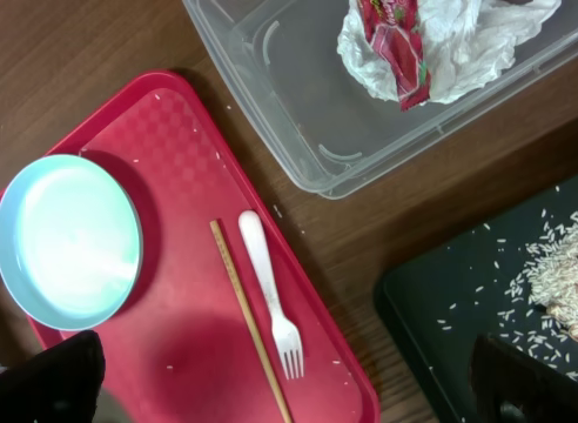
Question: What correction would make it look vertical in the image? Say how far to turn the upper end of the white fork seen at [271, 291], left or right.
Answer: Turn it 18 degrees right.

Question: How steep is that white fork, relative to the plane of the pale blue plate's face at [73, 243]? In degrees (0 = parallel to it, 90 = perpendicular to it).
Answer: 1 degree.

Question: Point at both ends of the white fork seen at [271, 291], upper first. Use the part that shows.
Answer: [245, 211] and [298, 377]

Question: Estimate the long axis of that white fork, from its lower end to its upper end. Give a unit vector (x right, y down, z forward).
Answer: x=-0.31, y=-0.95, z=0.02

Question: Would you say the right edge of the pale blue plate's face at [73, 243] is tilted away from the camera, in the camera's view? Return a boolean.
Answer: False

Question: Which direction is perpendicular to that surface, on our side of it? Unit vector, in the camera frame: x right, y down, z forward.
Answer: x=-0.23, y=0.04, z=-0.97

